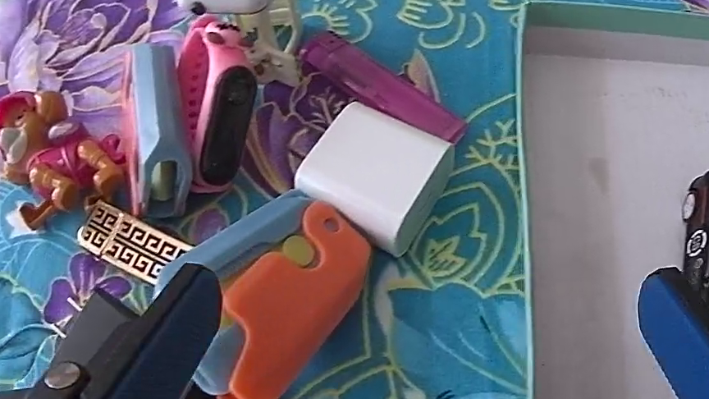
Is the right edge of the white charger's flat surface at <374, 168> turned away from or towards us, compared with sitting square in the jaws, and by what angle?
3° towards us.
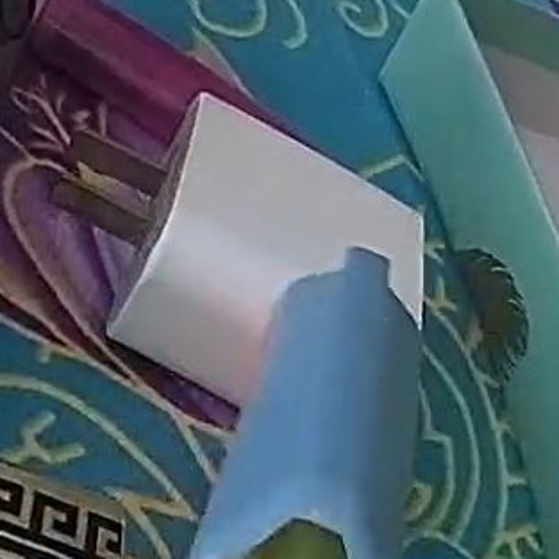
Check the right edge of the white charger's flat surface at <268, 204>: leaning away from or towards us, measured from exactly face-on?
Away from us.
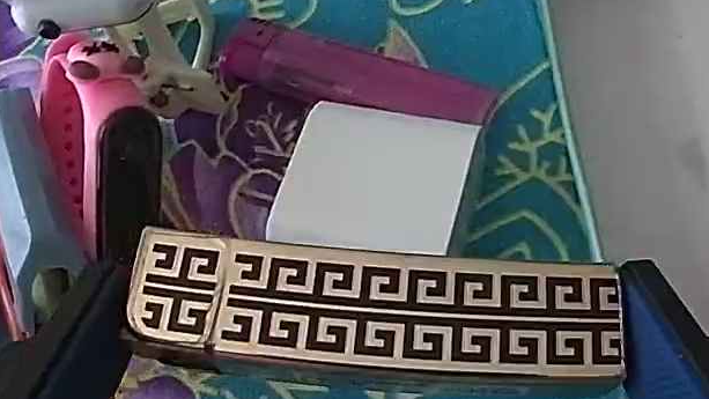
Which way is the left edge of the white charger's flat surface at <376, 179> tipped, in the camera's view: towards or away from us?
Away from us.
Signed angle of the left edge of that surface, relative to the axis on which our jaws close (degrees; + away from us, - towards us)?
11
